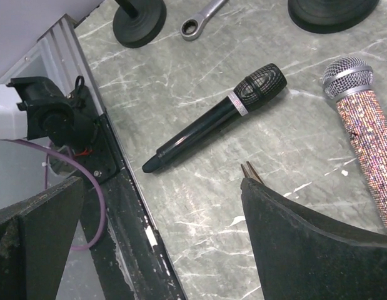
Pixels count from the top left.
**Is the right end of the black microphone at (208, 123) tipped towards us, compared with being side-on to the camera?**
yes

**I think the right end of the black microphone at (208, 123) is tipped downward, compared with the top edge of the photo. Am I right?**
no

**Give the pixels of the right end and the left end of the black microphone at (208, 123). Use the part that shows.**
(282, 72) and (142, 169)

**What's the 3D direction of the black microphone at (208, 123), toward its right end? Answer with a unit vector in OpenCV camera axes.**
[0.80, -0.54, -0.25]

